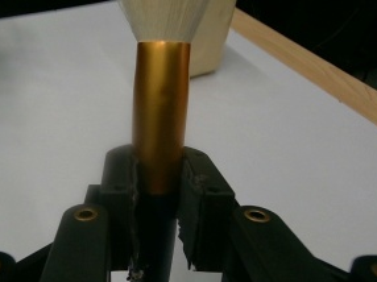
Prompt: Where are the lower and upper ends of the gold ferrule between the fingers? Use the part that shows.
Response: 156,193 and 164,41

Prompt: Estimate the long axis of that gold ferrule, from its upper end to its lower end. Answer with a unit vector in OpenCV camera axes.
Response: [-0.07, 0.98, 0.17]

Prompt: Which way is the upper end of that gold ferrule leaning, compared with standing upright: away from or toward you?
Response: Away from me.

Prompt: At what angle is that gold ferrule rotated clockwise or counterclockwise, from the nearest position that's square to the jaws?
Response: 1° clockwise.

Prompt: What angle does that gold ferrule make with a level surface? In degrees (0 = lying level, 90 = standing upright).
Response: 55°.

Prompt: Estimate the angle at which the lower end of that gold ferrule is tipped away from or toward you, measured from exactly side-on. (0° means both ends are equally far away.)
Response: 7° away from me.

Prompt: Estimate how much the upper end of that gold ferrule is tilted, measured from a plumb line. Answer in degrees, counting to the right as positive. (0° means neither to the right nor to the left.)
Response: -3

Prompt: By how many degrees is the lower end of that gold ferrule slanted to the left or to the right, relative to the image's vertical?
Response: 3° to the left.

